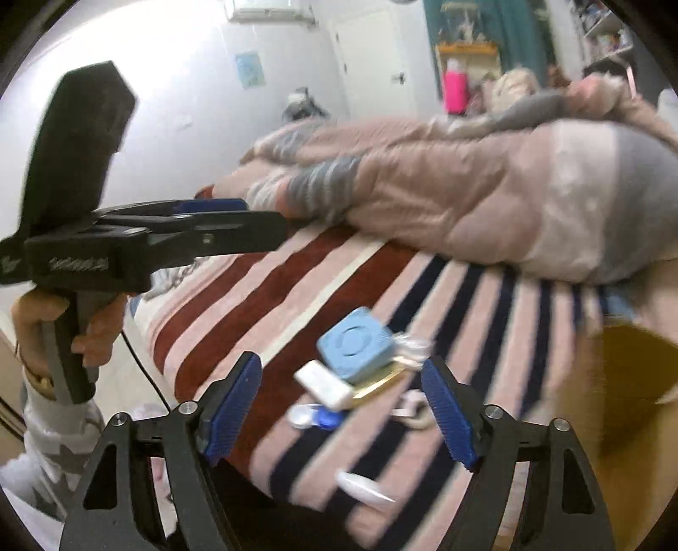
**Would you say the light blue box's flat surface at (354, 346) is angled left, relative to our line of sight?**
Yes.

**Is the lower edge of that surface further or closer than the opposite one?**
Closer.

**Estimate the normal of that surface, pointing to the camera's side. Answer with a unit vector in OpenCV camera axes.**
x=-0.46, y=-0.64, z=-0.62

